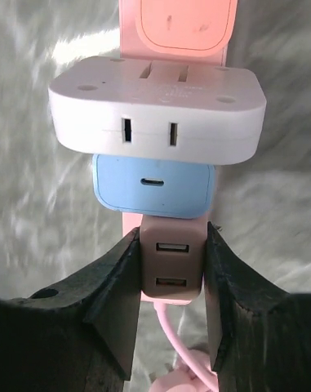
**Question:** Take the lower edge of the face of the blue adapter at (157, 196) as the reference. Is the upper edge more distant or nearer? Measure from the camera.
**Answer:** Nearer.

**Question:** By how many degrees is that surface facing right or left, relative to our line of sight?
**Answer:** Left by 7°.

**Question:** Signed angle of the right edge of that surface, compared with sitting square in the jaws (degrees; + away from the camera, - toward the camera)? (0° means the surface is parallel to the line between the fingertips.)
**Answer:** -1

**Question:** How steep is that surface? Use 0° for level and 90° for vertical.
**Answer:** 13°.

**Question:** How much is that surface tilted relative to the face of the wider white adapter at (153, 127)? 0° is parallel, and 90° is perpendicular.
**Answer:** 2°.

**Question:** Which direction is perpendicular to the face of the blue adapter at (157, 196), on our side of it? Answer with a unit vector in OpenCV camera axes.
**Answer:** [-0.11, 0.53, -0.84]

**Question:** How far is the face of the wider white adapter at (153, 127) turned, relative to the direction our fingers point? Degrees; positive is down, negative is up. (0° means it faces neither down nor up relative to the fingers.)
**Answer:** -18

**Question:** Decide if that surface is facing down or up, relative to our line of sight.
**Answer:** Down.

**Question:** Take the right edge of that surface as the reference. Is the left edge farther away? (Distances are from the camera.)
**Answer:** Yes.

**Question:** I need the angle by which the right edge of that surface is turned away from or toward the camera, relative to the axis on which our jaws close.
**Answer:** Toward the camera by 3°.

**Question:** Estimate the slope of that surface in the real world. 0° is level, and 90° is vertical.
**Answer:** 12°.

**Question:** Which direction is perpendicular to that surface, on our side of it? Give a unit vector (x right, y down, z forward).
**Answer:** [-0.14, 0.54, -0.83]

